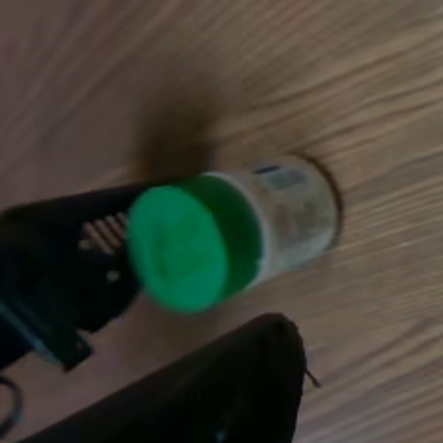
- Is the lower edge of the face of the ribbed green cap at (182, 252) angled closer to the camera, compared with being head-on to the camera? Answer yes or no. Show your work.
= Normal (right, down, forward): (-0.69, 0.24, -0.68)
Result: no
